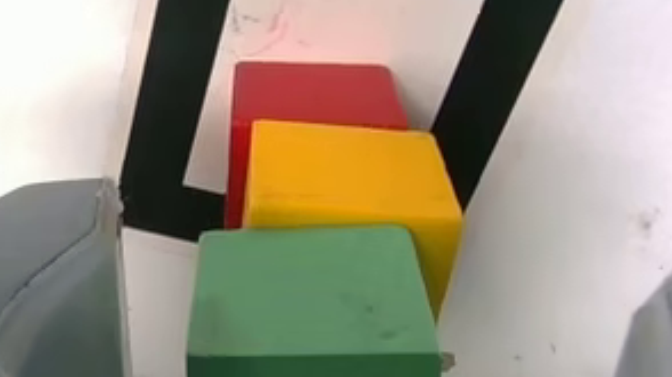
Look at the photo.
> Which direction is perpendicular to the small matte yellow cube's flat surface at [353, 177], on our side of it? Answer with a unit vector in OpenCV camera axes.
x=0.11, y=-0.87, z=-0.48
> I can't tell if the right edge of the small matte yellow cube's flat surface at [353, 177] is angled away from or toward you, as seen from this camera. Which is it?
Away
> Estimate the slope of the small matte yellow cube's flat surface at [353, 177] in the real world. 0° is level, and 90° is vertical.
88°
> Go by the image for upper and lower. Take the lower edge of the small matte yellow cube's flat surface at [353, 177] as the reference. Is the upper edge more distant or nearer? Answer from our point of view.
More distant
